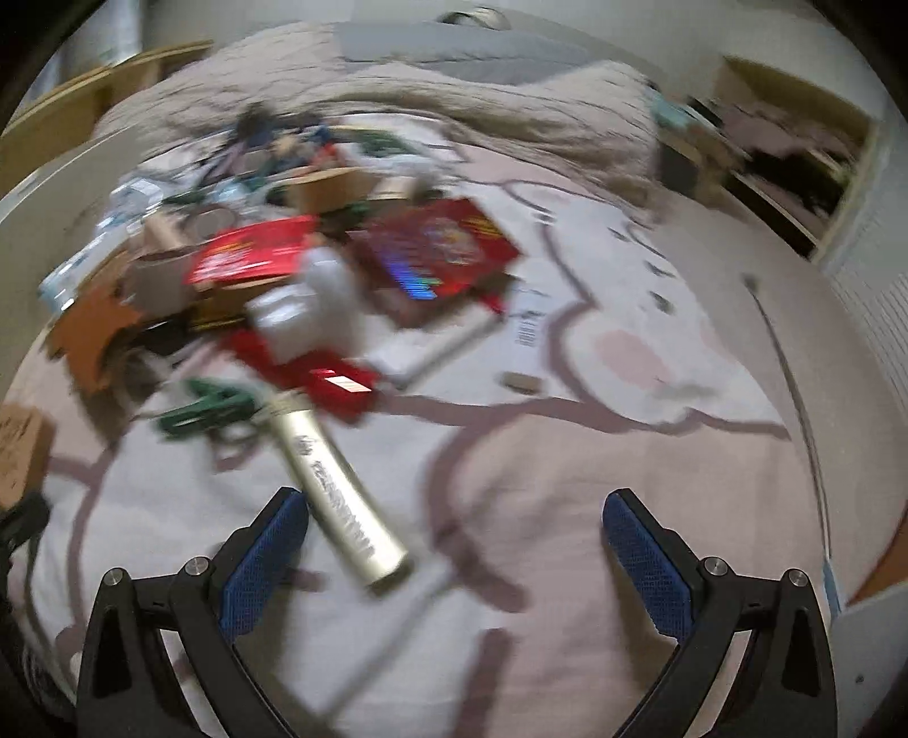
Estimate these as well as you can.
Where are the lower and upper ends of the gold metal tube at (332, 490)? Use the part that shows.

(396, 583) and (277, 391)

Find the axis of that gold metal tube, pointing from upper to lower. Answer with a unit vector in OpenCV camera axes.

(0.62, 0.65, -0.44)

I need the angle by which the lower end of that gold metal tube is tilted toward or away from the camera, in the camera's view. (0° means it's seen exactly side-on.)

25 degrees toward

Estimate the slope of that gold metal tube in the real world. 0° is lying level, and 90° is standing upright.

2 degrees

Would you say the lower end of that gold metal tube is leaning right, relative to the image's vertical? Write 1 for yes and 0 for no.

1

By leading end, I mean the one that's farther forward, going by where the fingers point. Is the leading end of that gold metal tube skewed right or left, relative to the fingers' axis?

Left

